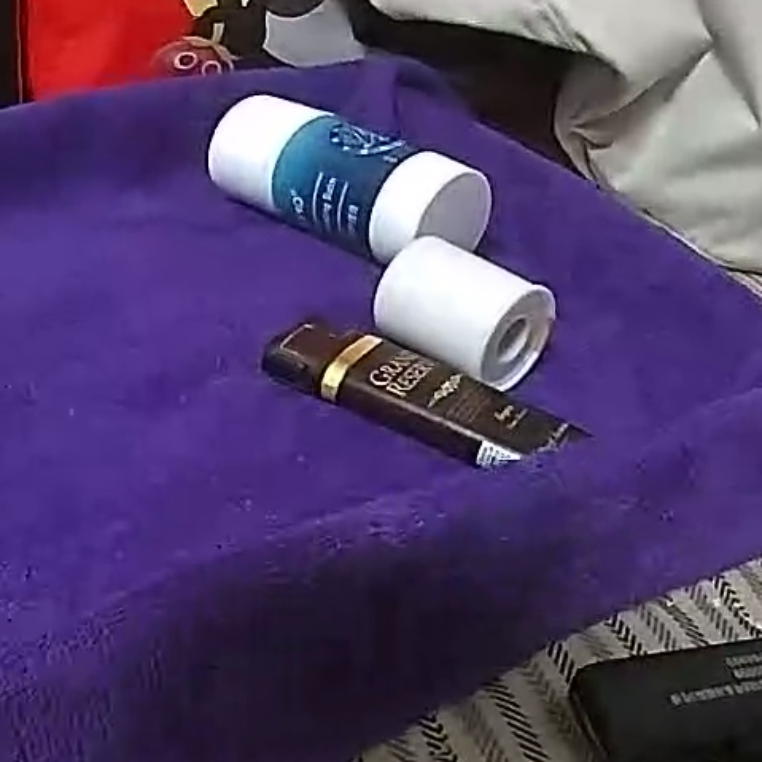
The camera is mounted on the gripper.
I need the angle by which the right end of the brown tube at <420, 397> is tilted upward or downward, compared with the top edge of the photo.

down by 21°

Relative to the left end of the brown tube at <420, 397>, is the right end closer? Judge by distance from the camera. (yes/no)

yes

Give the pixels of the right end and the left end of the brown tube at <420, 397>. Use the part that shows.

<570, 460> and <268, 343>

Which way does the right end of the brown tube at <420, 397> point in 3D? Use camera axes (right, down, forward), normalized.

x=0.90, y=0.34, z=-0.27

